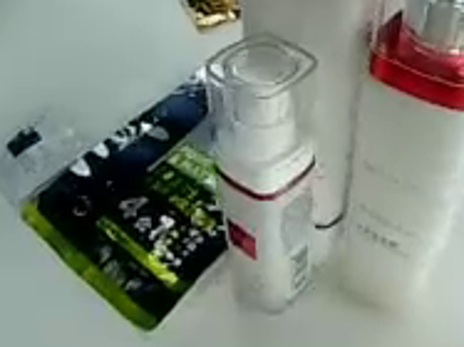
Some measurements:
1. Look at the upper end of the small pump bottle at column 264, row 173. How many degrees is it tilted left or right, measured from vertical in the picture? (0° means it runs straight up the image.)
4° left
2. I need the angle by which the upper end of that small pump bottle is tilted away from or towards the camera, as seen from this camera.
44° towards
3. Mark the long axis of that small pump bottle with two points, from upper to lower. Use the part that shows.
column 255, row 35 and column 276, row 311
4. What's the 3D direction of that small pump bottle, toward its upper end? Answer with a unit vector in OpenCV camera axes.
[-0.09, -0.76, -0.65]
